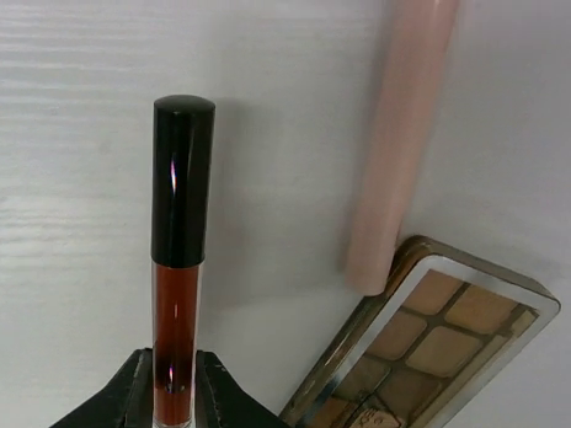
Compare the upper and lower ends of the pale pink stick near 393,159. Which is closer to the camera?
the upper end

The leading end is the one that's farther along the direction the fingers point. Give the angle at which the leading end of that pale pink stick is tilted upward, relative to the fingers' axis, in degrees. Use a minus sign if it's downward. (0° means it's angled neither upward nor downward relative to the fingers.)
73

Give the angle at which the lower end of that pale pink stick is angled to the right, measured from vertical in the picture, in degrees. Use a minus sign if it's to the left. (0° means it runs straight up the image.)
-14

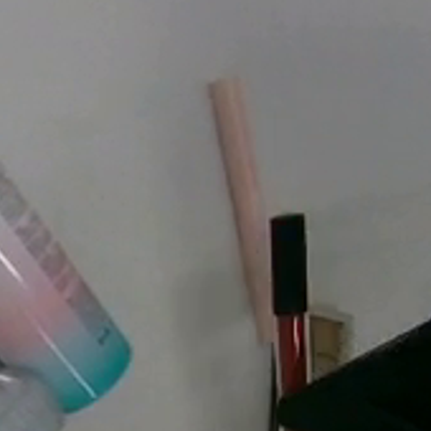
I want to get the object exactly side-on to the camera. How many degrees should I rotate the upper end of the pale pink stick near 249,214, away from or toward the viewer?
turn it away from the viewer by 2 deg

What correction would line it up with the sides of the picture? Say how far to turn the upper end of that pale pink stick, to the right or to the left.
turn it to the right by 9 deg

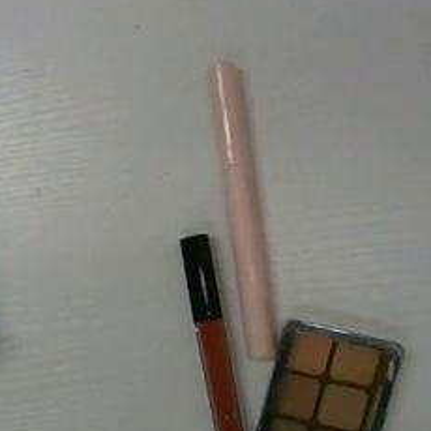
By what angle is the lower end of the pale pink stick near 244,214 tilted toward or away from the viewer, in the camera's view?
toward the viewer by 5 deg

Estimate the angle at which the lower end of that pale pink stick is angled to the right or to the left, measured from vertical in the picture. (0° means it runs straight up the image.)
to the right by 7 deg

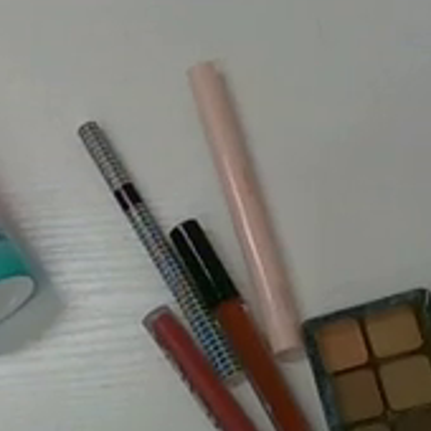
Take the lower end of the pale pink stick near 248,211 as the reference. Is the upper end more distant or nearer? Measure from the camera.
more distant

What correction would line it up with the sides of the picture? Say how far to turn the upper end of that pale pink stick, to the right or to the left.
turn it to the right by 18 deg

